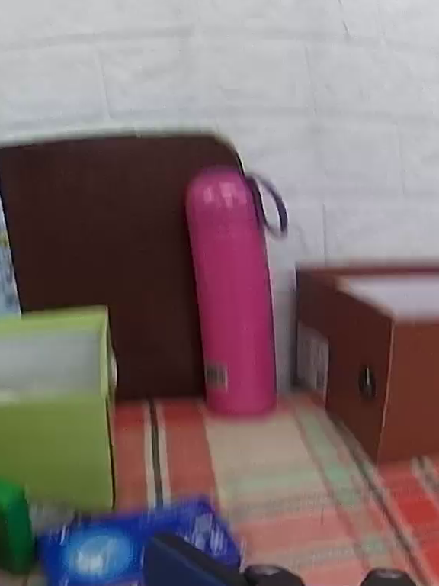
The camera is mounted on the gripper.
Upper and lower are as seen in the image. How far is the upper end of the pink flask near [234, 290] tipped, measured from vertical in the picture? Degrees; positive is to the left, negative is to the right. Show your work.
Ends: upper [216, 167]; lower [243, 415]
Result: 6
